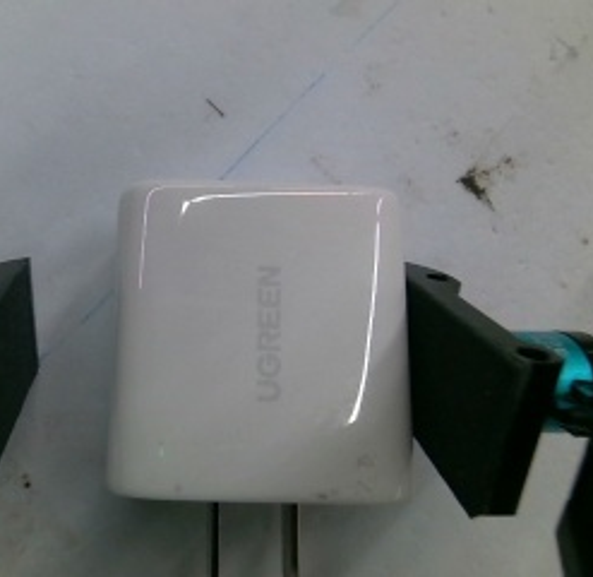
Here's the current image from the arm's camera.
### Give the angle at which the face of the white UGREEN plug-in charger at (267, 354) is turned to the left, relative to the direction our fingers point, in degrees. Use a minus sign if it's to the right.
1

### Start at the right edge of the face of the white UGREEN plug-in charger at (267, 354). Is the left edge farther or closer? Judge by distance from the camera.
closer

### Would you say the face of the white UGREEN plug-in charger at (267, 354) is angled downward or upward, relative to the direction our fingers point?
up

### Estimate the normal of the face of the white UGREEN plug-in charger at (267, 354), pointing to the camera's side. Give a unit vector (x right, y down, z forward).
x=0.24, y=-0.19, z=-0.95

